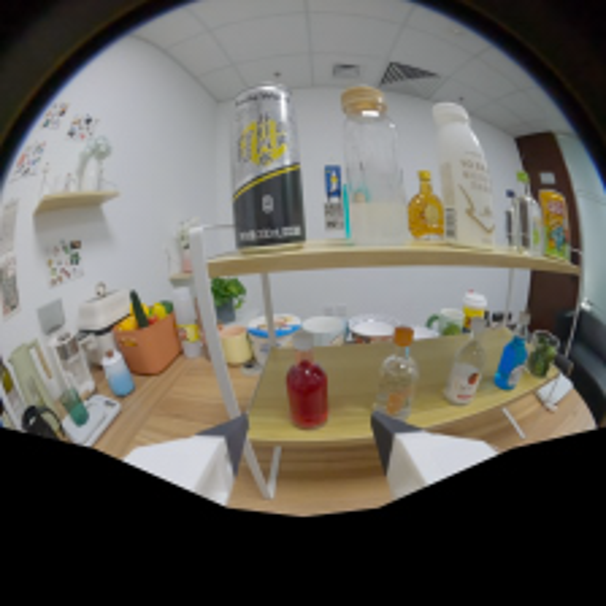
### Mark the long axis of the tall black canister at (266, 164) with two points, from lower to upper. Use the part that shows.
(274, 249) and (260, 85)

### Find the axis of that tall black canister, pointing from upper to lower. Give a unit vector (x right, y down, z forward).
[0.09, 0.95, 0.30]

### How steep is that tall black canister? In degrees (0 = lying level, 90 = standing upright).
88 degrees.

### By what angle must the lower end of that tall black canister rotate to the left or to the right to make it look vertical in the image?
Turn it 5 degrees left.

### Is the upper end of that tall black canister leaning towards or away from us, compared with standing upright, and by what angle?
1 degree towards.

